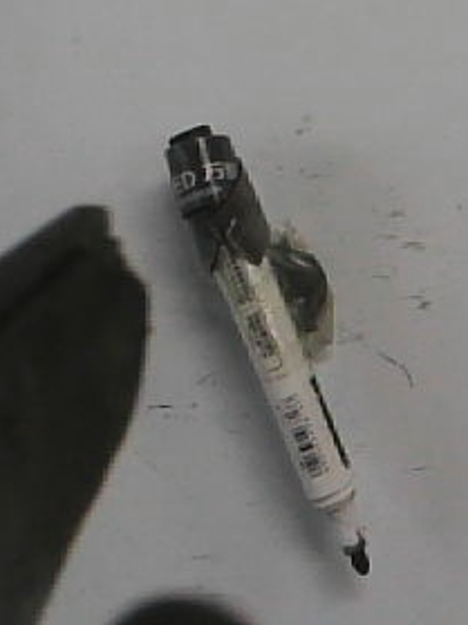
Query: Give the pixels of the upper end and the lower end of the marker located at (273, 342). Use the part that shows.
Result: (191, 128) and (362, 575)
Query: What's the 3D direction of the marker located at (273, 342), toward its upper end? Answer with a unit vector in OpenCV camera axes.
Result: (-0.38, -0.92, -0.13)
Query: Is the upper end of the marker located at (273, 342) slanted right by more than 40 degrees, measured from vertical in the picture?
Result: no
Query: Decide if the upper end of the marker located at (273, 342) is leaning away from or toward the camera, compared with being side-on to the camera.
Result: toward the camera
